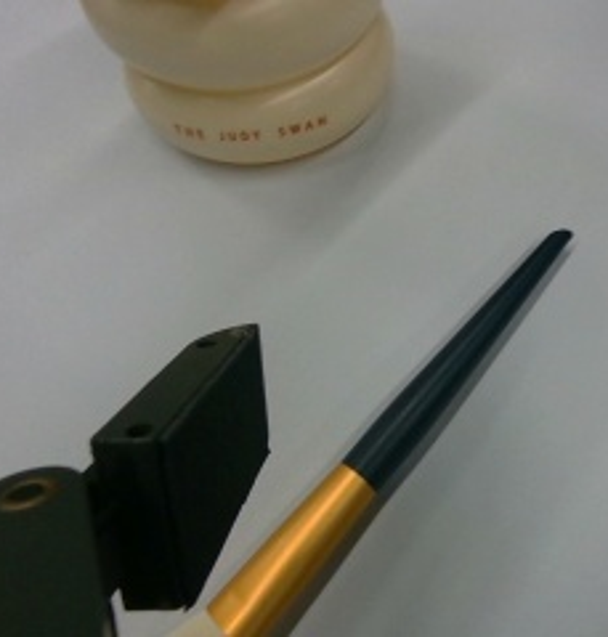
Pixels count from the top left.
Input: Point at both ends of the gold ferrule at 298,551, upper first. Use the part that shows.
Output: 364,480 and 223,631
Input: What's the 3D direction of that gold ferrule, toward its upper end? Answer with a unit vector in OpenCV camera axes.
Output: x=0.72, y=-0.64, z=0.27
